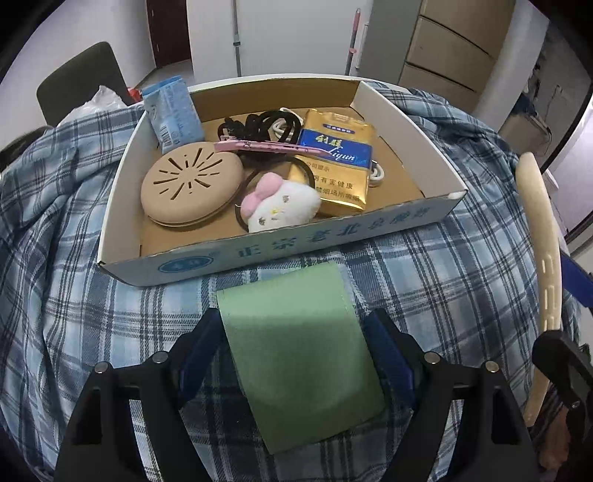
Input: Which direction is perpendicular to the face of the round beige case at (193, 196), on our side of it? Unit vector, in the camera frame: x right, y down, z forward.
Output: x=0.09, y=-0.49, z=-0.87
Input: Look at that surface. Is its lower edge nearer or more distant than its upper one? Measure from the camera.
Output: Nearer
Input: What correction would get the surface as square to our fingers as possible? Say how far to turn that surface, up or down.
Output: Turn it down by 42 degrees
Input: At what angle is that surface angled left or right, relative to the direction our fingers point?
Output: Right by 6 degrees
